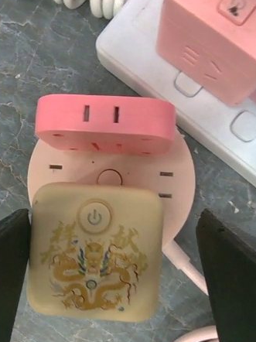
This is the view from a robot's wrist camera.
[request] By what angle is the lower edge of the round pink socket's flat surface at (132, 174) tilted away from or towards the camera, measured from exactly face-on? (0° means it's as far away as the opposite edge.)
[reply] 0 deg.
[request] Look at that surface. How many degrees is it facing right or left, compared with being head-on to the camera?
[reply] Left by 2 deg.
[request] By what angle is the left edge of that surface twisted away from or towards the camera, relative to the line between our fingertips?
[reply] Away by 4 deg.
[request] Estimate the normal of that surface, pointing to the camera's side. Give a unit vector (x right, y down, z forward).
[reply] [-0.04, -0.01, -1.00]
